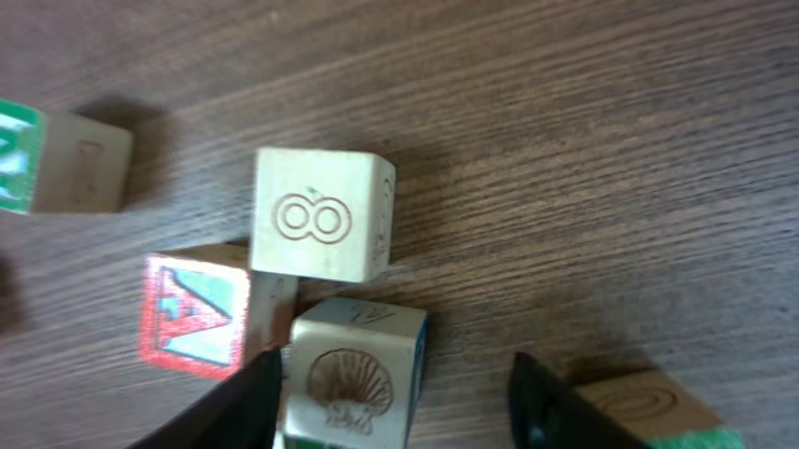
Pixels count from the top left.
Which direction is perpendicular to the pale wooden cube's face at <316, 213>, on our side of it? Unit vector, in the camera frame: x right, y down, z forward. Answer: (-0.15, 0.04, -0.99)
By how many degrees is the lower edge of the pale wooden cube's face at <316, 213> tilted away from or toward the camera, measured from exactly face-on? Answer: 1° away
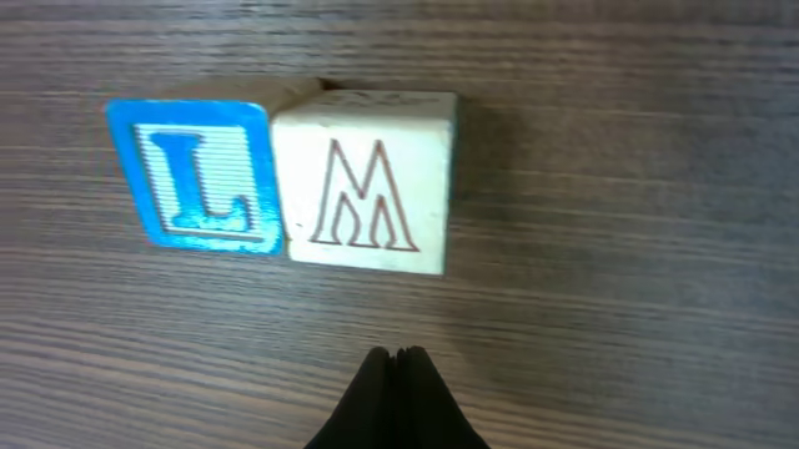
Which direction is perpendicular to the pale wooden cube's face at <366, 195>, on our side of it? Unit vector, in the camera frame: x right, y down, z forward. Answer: (-0.16, 0.45, -0.88)
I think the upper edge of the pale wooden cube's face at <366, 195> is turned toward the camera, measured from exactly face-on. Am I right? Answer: Yes
